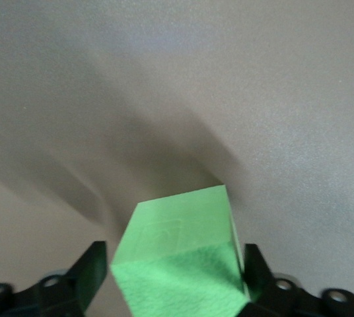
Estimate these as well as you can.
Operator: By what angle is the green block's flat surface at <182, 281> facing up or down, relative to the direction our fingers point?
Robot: 12 deg down
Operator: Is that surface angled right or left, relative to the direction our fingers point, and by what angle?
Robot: 1 deg right
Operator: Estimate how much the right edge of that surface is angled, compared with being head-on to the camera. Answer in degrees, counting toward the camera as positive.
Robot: 1
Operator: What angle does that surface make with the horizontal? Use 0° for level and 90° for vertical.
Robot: 3 deg
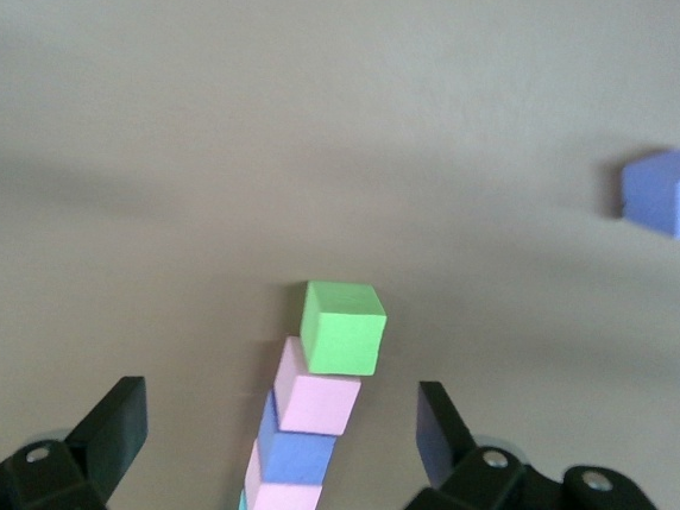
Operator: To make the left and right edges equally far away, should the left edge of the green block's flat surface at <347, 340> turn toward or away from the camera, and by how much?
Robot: turn it 16 deg away from the camera
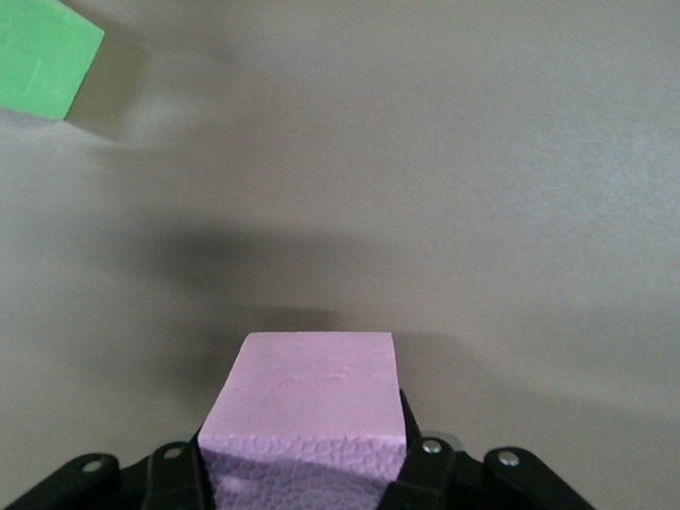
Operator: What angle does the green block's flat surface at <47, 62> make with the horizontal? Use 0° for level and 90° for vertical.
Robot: 89 deg
